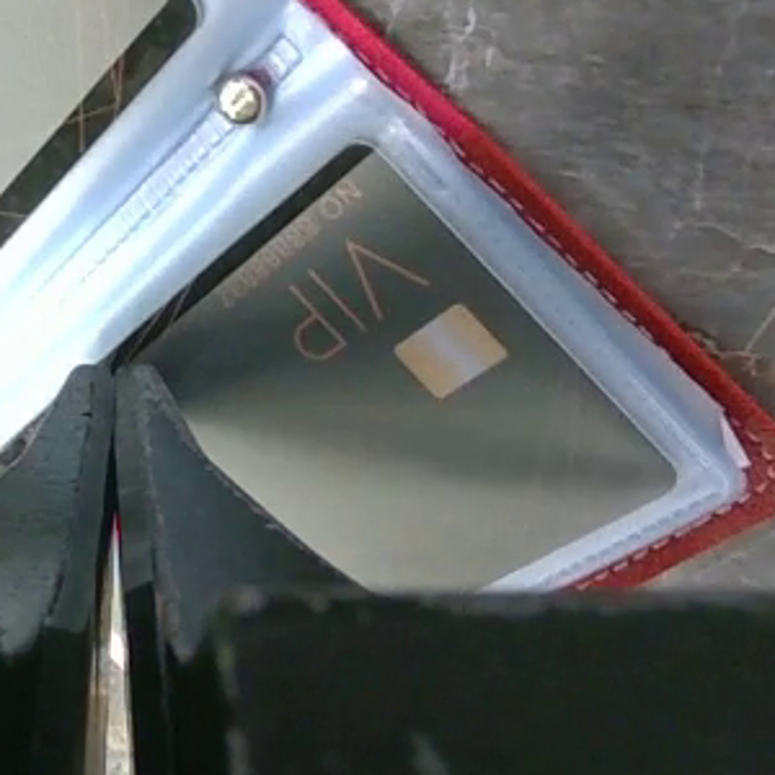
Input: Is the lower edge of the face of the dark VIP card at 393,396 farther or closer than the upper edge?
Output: Farther
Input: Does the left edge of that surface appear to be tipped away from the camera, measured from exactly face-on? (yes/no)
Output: Yes
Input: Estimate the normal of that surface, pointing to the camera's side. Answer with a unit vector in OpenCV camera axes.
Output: [-0.17, 0.51, -0.84]
